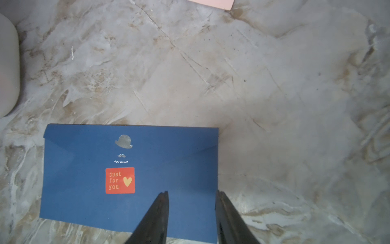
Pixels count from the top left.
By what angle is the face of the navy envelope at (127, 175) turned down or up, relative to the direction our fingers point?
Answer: Up by 31°.
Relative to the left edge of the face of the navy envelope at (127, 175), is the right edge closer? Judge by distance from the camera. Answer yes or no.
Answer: Yes.
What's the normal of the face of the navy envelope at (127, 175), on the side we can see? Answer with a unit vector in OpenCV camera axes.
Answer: [-0.12, -0.08, -0.99]
